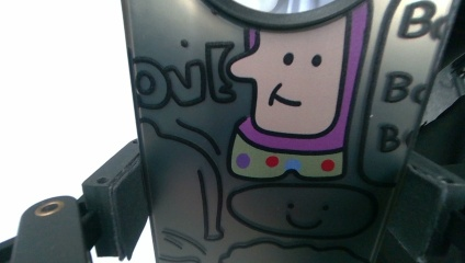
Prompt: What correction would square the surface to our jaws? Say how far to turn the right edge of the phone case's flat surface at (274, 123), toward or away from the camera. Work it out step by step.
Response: Normal (right, down, forward): x=-0.10, y=0.35, z=-0.93
Line between the fingertips: x=1.00, y=0.00, z=0.00
Result: Turn it away from the camera by 6°

